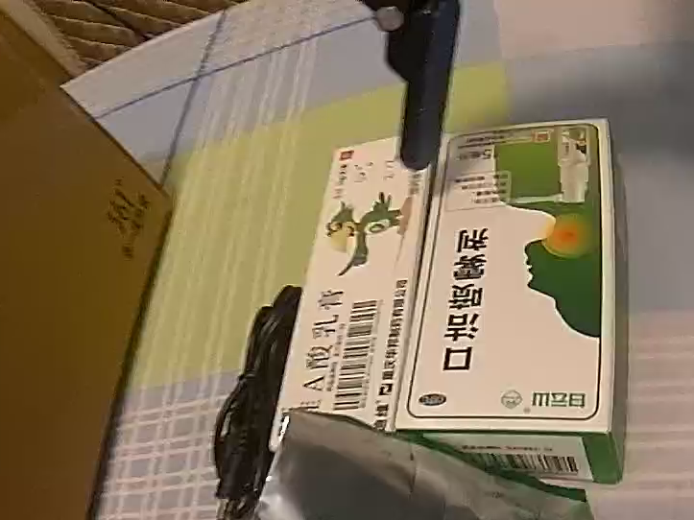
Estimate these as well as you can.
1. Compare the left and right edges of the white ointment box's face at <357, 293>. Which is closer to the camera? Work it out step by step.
Normal (right, down, forward): x=-0.48, y=-0.58, z=-0.66
Result: Right
